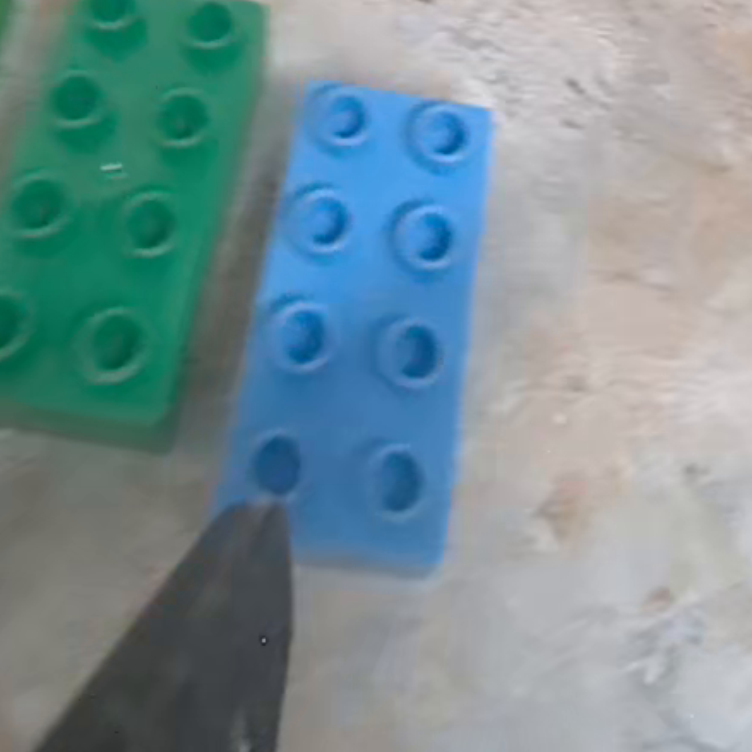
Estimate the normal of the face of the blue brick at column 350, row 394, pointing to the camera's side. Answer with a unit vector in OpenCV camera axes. [0.05, -0.24, -0.97]
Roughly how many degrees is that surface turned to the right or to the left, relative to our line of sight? right by 2 degrees
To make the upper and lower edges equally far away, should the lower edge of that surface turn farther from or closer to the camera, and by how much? turn it farther from the camera by 13 degrees
